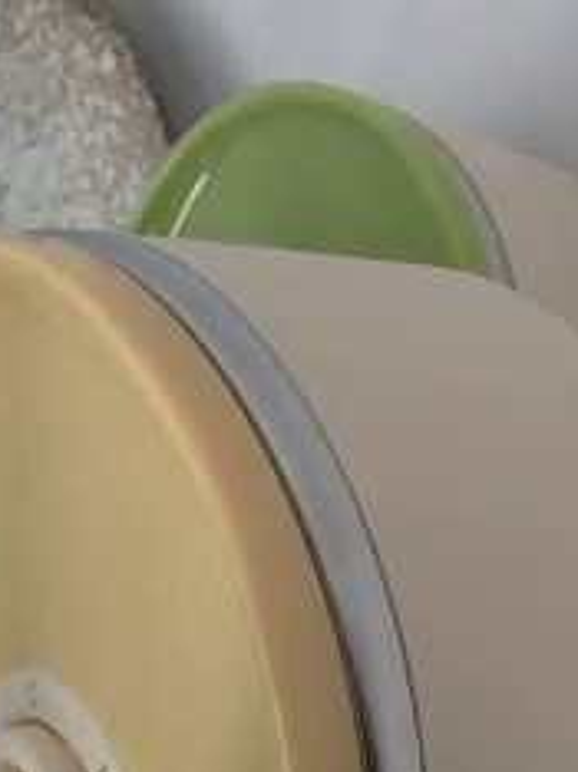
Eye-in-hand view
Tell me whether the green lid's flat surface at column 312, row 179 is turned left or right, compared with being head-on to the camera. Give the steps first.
Normal (right, down, forward): [-0.73, 0.13, -0.67]
Result: Left

